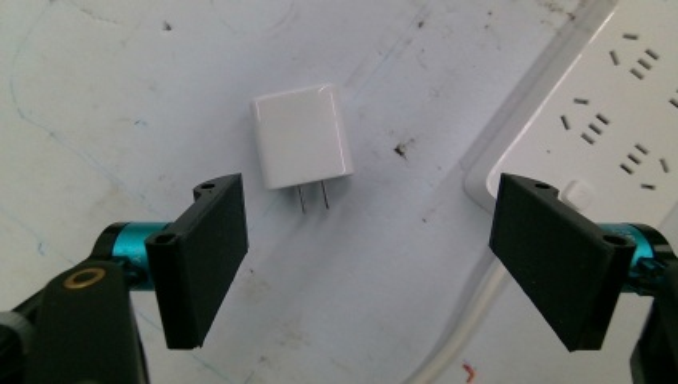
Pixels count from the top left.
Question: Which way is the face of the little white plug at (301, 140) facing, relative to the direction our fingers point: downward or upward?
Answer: up

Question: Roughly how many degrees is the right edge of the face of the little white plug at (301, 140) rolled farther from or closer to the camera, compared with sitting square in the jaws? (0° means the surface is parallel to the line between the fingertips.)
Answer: 1 degree closer

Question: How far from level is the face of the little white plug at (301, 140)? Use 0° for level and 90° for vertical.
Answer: 3 degrees

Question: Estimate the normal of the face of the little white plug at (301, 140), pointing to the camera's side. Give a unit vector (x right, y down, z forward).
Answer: (-0.02, -0.05, -1.00)

